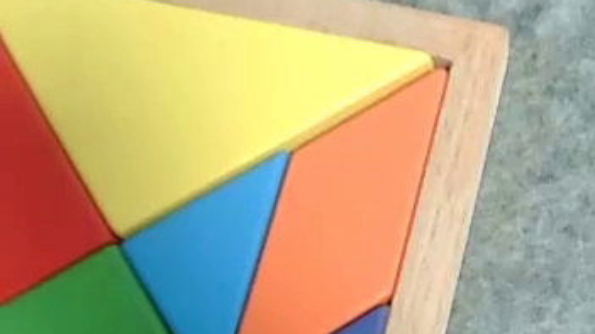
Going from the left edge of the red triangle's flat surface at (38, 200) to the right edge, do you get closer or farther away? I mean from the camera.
Closer
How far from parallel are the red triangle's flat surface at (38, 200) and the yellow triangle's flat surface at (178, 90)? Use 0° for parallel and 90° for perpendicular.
2°
